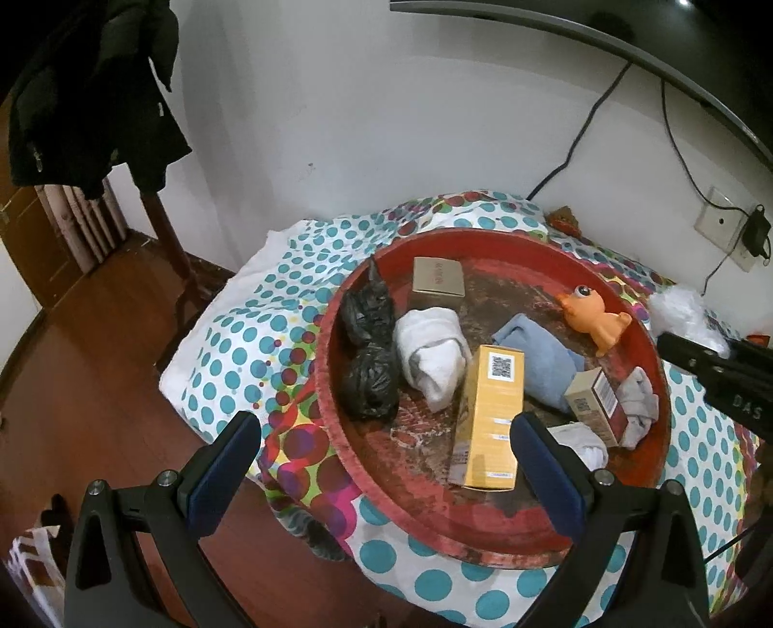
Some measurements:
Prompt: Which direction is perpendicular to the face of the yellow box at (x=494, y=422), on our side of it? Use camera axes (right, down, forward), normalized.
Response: (-0.02, -0.49, -0.87)

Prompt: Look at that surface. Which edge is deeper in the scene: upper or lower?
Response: upper

